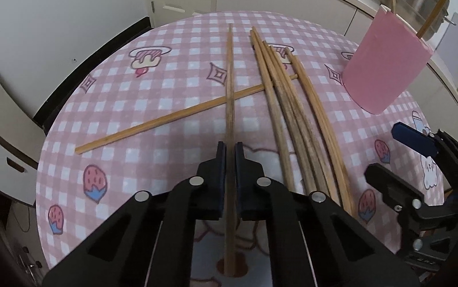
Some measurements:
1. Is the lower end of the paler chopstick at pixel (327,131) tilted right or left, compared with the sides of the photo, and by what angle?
right by 20°
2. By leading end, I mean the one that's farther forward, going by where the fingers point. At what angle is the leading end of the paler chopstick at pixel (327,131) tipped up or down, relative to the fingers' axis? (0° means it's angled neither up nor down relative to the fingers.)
up by 40°
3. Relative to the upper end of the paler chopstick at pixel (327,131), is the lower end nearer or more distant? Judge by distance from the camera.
nearer
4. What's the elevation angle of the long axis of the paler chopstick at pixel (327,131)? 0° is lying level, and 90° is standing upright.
0°
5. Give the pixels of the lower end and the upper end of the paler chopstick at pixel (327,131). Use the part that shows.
(351,217) and (288,48)
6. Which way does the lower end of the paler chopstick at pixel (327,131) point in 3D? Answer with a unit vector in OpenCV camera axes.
[0.12, 0.92, -0.38]
